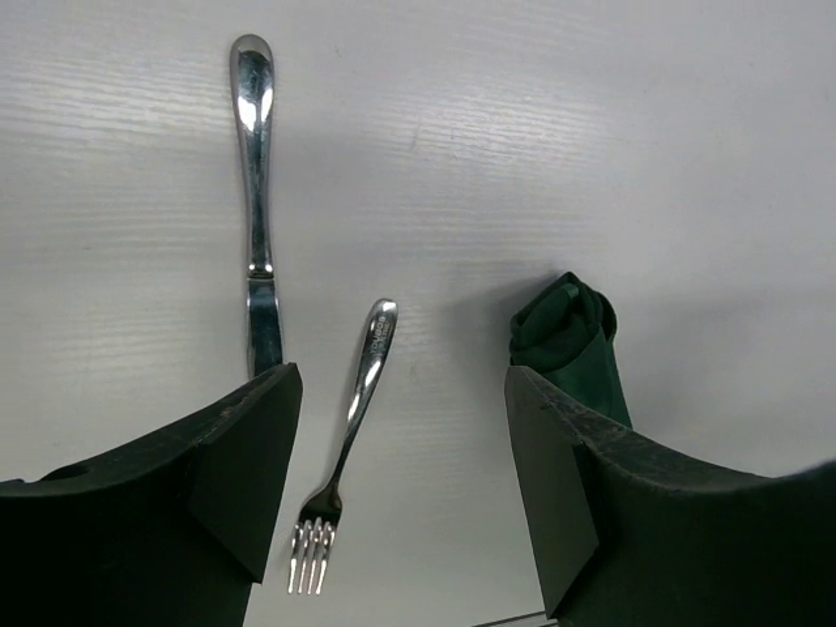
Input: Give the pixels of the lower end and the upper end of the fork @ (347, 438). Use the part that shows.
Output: (297, 594) and (391, 301)
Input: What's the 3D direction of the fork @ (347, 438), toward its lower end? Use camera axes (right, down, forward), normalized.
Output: x=-0.31, y=0.93, z=0.19
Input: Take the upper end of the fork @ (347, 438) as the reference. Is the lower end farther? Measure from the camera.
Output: yes
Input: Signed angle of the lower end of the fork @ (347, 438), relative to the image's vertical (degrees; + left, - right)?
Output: 18
